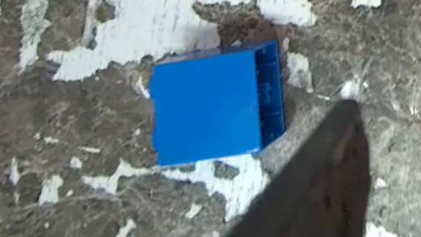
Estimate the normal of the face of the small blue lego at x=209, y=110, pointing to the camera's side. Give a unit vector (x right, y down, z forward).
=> [-0.55, 0.26, -0.79]
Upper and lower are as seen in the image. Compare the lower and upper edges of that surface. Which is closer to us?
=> upper
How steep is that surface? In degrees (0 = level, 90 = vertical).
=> 1 deg
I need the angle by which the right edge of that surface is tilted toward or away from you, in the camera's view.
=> 35 deg toward
